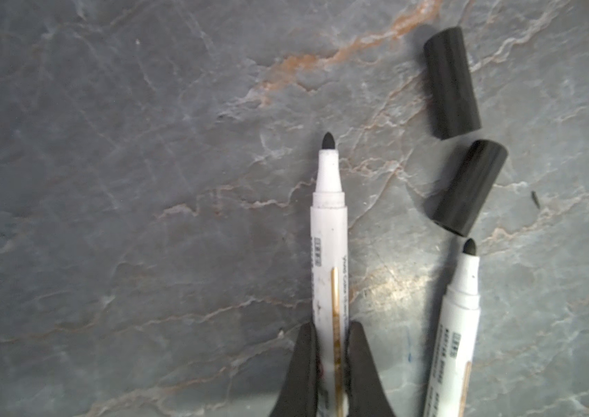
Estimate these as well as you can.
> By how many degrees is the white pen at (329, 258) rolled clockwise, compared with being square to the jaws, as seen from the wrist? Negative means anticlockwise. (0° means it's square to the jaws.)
-1
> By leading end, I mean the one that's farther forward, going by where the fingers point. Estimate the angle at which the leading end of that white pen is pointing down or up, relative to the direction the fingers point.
up by 65°
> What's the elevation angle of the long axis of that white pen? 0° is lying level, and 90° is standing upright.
5°
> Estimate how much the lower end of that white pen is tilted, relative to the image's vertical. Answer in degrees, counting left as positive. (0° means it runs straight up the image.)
-1
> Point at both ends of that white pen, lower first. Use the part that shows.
(332, 416) and (328, 132)
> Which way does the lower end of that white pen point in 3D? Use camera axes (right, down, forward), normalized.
x=0.02, y=1.00, z=0.04
